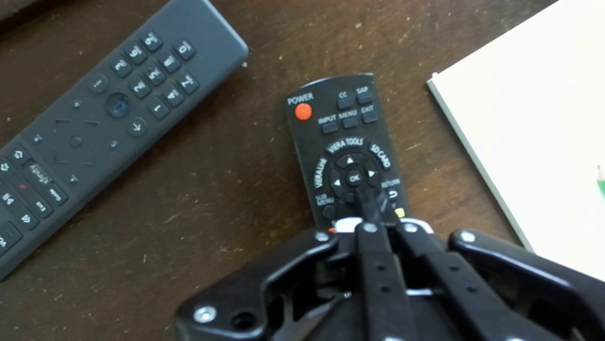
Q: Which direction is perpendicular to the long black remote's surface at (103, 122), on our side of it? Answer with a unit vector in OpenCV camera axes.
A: (0.02, 0.01, -1.00)
